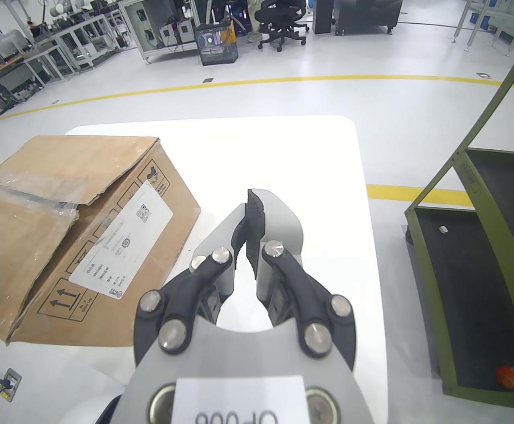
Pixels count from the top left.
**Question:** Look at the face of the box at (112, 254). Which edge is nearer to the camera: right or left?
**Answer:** The left edge.

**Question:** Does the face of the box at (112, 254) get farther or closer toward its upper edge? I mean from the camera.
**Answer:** Closer.

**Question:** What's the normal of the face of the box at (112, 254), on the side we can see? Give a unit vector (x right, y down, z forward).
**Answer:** [0.95, 0.18, -0.26]

